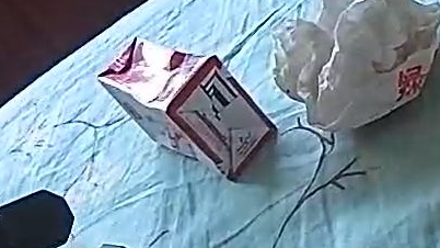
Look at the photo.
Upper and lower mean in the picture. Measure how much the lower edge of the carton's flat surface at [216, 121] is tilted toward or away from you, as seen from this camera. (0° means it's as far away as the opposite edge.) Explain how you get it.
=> Normal (right, down, forward): x=0.45, y=0.17, z=-0.87
Result: 11 degrees away
